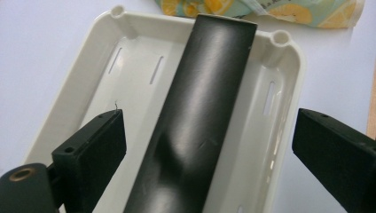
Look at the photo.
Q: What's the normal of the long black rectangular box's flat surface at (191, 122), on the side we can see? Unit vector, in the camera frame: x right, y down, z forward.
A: [-0.17, -0.25, -0.95]
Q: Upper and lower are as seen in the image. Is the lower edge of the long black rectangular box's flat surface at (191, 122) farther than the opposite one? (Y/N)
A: N
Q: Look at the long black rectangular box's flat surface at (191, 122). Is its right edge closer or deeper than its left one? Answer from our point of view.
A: Closer
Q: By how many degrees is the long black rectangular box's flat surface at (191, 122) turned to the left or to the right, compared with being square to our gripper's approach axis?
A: To the left by 12°
